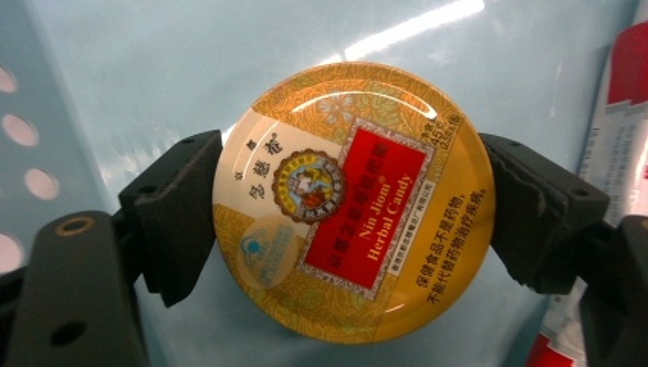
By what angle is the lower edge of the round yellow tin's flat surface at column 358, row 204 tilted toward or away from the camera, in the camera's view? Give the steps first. Normal (right, down, forward): (-0.03, 0.01, -1.00)
Result: away by 4 degrees
